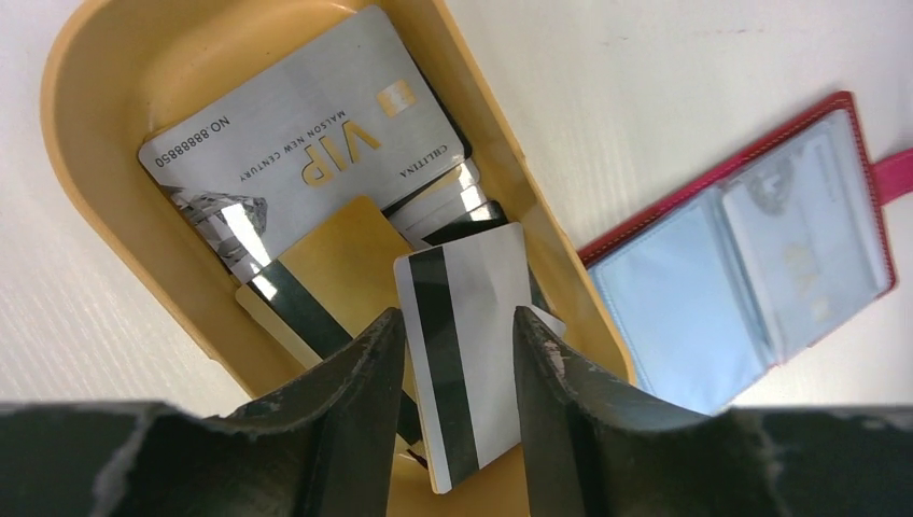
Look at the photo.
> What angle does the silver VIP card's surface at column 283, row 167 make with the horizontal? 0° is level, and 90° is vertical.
8 degrees
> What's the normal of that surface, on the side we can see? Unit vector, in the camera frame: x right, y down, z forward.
[0.32, 0.16, -0.94]
